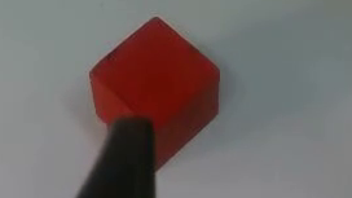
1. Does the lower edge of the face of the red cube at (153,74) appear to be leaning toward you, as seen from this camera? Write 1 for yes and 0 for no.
1
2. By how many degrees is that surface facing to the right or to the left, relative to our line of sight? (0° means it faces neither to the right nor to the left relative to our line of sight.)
2° left
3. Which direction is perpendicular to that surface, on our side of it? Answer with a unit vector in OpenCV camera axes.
(-0.01, -0.50, -0.87)
